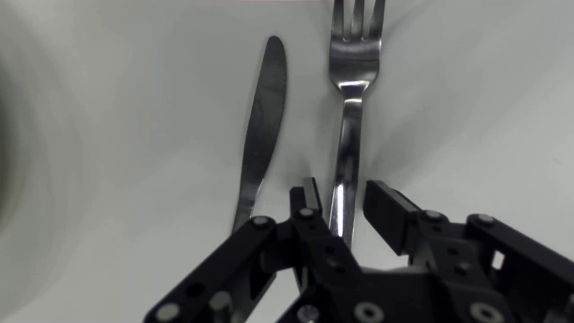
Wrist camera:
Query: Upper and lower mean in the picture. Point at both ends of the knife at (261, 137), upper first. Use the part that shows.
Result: (282, 37) and (240, 233)
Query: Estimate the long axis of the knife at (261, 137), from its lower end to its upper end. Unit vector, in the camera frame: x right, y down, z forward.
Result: (0.23, -0.95, -0.23)
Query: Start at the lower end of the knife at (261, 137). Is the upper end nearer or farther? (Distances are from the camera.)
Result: Nearer
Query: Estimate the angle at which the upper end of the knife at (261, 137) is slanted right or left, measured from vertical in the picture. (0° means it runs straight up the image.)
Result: Right by 12°
